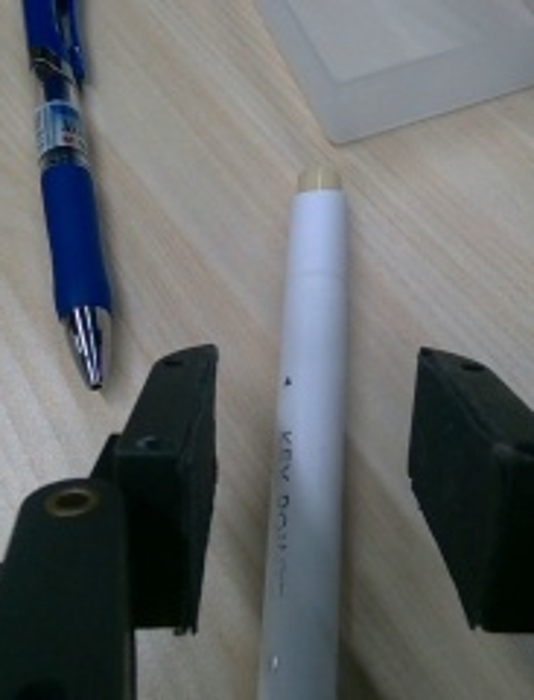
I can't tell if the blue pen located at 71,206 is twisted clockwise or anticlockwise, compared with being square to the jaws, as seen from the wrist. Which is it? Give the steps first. Ends: upper 48,1; lower 91,387
Axis, lower to upper (right, down, forward): [-0.22, -0.88, 0.42]
Fingers: [-0.03, -0.31, 0.95]
Result: anticlockwise
